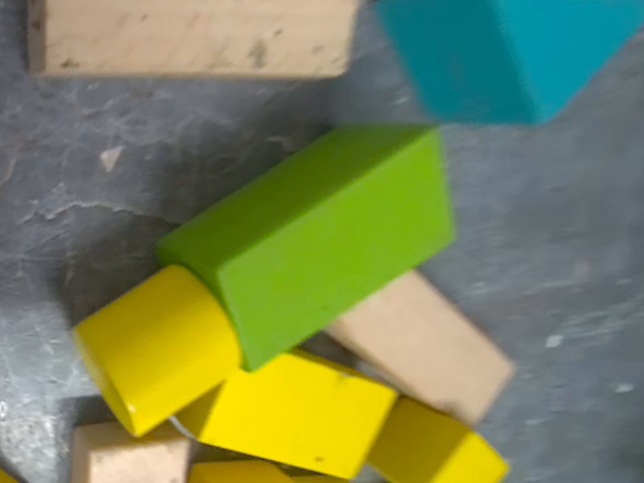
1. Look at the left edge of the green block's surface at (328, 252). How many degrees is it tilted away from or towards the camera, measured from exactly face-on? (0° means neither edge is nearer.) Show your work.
Normal (right, down, forward): x=0.63, y=0.22, z=-0.74
Result: 41° towards the camera.
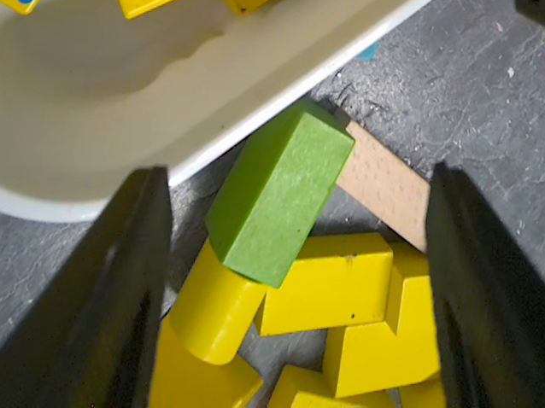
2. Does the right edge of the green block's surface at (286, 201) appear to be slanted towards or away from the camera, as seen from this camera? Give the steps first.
Normal (right, down, forward): x=0.32, y=0.48, z=-0.82
Result: Away from the camera.
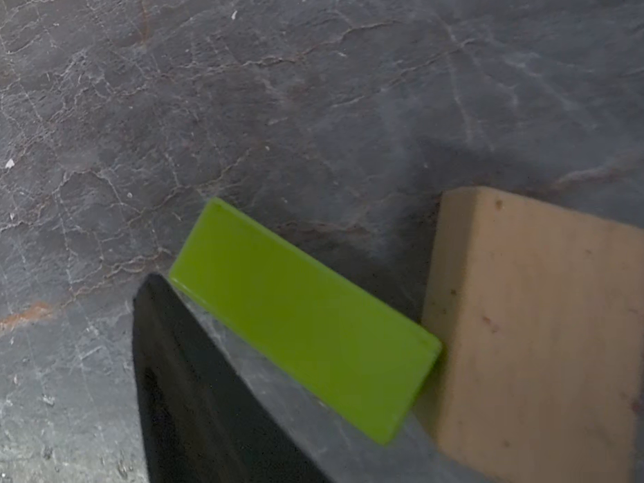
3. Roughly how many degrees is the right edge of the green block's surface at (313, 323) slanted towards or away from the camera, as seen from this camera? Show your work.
Normal (right, down, forward): x=0.11, y=0.03, z=-0.99
Result: 4° away from the camera.
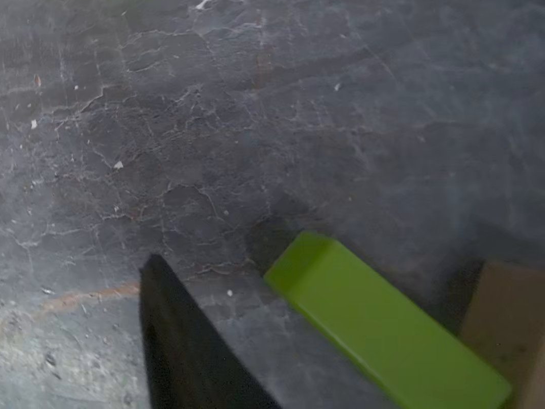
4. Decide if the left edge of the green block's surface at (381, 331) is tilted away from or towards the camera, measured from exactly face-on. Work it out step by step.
Normal (right, down, forward): x=0.32, y=-0.06, z=-0.94
Result: Towards the camera.
